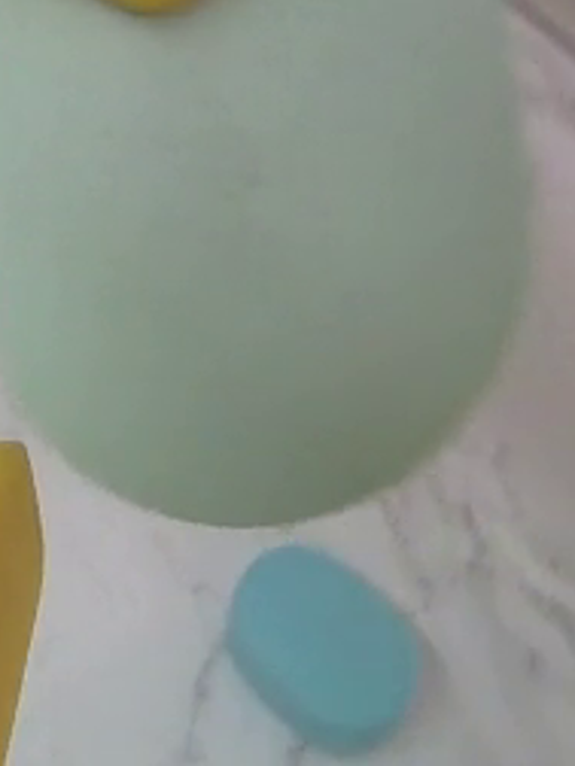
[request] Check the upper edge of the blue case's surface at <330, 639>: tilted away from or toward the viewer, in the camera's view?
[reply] Away from the viewer.
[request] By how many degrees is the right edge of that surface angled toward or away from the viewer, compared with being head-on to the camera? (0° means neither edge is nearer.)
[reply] Away from the viewer by 10°.
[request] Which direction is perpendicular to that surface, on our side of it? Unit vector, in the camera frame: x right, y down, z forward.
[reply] [0.13, -0.55, -0.82]
